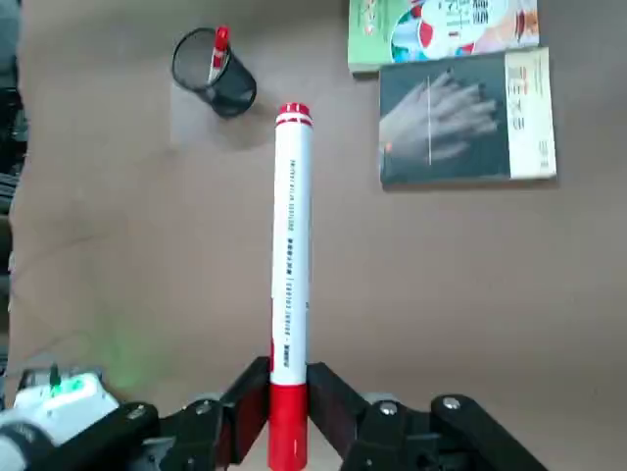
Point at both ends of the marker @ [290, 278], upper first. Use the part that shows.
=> [297, 103] and [284, 470]
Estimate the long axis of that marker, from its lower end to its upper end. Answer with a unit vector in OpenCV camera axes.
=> x=0.03, y=-0.99, z=0.15
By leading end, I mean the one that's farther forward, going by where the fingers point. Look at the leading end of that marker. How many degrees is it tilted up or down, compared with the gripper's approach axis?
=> Up by 75°
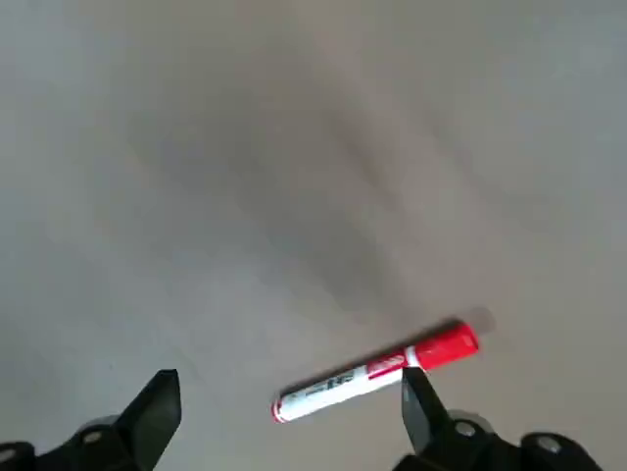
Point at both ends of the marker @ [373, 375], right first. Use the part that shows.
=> [475, 334] and [272, 414]
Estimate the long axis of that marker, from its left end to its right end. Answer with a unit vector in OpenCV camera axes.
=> x=0.76, y=-0.49, z=-0.44
